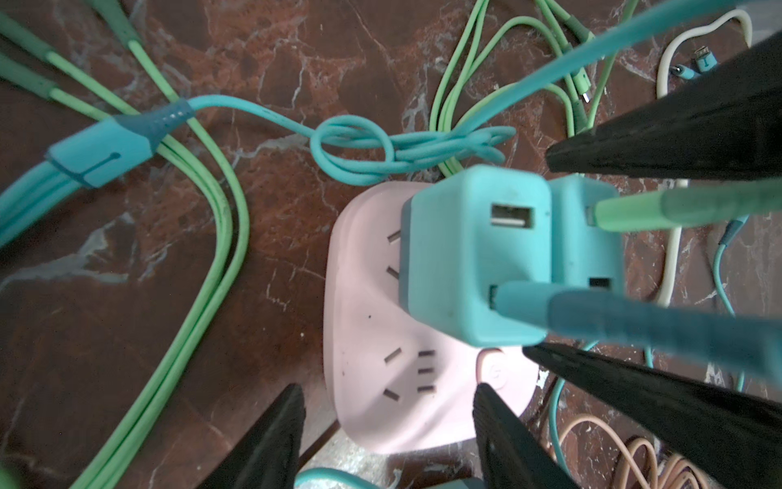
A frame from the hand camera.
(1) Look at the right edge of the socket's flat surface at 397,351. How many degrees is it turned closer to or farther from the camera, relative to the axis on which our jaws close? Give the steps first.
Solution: Normal (right, down, forward): [0.35, -0.04, -0.94]
Line between the fingertips: [1.00, 0.00, 0.02]
Result: 19° farther
